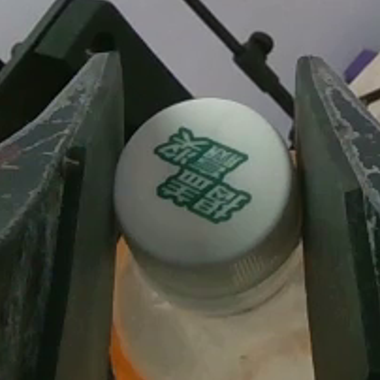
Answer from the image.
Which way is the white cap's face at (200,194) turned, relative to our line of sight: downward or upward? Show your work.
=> Normal (right, down, forward): [-0.15, -0.31, -0.94]
Result: Upward.
